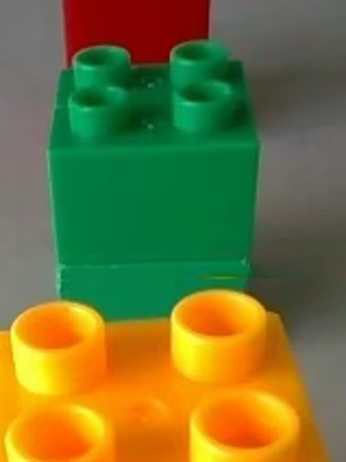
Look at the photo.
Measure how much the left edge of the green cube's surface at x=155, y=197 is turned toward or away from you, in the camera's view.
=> toward by 5°
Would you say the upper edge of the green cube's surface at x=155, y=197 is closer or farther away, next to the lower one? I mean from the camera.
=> closer
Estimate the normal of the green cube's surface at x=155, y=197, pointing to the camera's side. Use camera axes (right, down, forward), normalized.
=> [0.09, 0.51, -0.85]
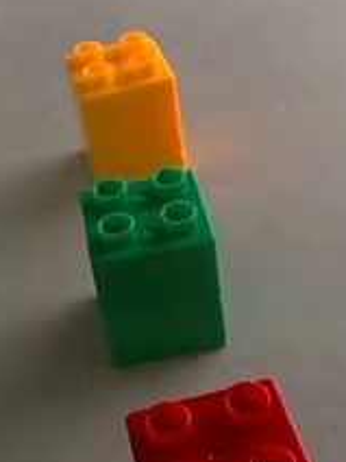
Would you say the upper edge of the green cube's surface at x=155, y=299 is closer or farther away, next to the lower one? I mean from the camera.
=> closer
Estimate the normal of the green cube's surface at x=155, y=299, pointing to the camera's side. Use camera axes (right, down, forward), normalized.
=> [0.15, 0.57, -0.81]
